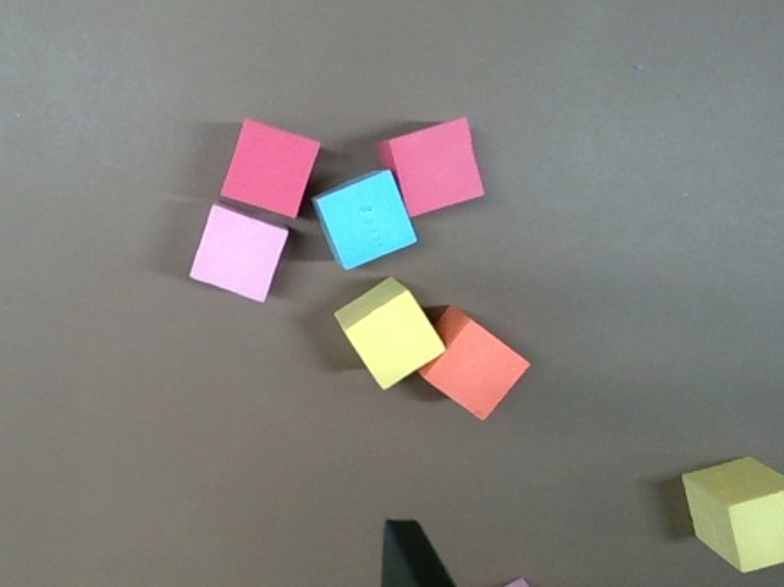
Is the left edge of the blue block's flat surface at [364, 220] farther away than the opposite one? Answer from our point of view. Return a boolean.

False

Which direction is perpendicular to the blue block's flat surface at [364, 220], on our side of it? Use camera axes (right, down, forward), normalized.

[0.19, 0.18, -0.96]

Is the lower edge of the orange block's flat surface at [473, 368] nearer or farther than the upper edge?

Farther.

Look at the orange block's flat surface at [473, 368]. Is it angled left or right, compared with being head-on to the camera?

Right.

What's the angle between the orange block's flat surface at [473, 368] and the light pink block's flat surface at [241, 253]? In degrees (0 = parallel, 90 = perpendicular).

0 deg.

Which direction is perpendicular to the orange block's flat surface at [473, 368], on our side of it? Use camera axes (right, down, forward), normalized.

[0.19, 0.18, -0.97]

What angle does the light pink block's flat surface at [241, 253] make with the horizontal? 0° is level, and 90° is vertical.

1 deg.

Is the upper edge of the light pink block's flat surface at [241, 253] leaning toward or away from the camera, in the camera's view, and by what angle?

Toward by 7 deg.

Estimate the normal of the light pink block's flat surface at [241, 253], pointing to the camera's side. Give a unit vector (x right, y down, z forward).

[0.19, 0.17, -0.97]

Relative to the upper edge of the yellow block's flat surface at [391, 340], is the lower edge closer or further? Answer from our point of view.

Further.

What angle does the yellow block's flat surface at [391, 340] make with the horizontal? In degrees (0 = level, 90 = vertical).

0 deg.

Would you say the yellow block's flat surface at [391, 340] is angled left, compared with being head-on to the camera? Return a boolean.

False

